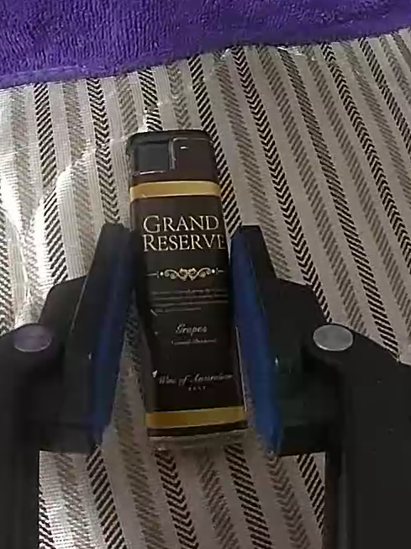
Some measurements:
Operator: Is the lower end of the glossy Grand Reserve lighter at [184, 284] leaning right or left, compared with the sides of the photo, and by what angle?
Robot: 5 degrees right.
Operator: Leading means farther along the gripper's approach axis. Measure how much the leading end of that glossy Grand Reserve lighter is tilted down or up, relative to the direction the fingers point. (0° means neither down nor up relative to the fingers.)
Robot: 45 degrees up.
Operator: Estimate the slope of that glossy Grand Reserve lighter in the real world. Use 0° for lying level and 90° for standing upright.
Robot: 2 degrees.
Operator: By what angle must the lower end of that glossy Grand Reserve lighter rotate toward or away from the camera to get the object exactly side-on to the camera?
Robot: Turn it 11 degrees away from the camera.
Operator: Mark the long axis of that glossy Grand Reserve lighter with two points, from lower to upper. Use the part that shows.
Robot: [197, 436] and [172, 130]
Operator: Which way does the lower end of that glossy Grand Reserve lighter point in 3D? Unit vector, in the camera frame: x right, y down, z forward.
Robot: x=0.09, y=0.98, z=-0.19
